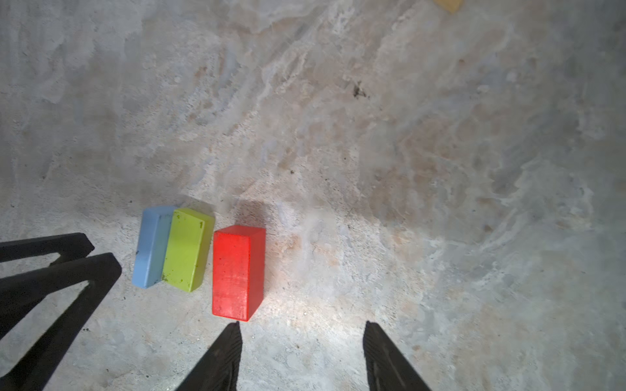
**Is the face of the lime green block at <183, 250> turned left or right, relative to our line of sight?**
left

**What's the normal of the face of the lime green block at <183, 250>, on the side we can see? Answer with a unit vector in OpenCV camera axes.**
(-0.12, 0.04, -0.99)

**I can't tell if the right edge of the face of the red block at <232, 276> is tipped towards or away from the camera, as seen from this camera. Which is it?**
towards

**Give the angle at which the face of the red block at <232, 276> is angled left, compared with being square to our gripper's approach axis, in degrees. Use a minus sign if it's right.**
14

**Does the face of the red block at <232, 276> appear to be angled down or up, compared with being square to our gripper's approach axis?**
up

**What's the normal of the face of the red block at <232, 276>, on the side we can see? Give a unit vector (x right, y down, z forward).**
(-0.17, 0.04, -0.98)

